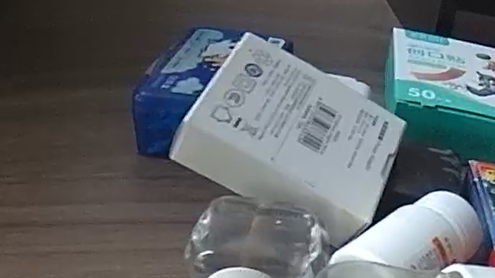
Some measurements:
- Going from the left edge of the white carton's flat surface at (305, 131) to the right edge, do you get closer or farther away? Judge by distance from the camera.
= Farther away
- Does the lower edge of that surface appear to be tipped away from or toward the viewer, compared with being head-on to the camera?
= Toward the viewer
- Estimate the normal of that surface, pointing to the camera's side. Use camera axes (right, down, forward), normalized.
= (0.33, -0.56, -0.76)
